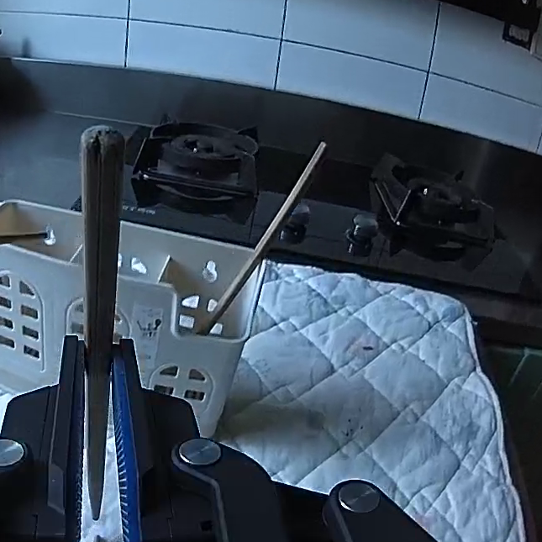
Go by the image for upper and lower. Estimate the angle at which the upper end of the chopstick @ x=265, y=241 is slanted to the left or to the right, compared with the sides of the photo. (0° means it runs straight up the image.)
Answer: 33 degrees right
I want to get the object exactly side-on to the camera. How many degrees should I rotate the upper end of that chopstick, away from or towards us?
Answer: Turn it 5 degrees away from us
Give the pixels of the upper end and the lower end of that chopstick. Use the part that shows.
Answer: x=326, y=143 and x=200, y=336
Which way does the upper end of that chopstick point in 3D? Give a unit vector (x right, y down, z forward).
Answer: (0.56, -0.82, -0.12)
